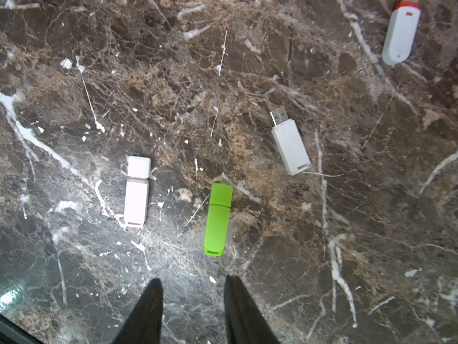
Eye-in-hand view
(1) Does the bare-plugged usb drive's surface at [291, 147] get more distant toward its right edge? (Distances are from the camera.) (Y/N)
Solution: Y
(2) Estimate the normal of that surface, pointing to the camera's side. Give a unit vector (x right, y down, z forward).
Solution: [0.12, 0.05, -0.99]
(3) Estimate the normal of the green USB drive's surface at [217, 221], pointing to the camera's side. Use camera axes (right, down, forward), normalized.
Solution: [0.15, 0.05, -0.99]
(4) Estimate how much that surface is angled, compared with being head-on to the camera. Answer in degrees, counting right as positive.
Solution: 5
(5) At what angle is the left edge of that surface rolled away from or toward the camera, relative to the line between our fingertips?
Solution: 1° away
